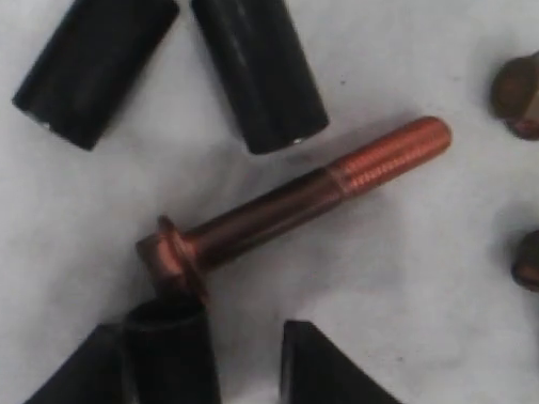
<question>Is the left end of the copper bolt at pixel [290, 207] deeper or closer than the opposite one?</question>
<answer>closer</answer>
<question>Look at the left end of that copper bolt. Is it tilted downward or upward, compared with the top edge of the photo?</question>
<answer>down</answer>
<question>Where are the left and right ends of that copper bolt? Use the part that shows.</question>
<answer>[150, 276] and [449, 129]</answer>
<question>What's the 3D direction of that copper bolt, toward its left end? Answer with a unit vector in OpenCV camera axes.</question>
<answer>(-0.86, 0.43, -0.28)</answer>
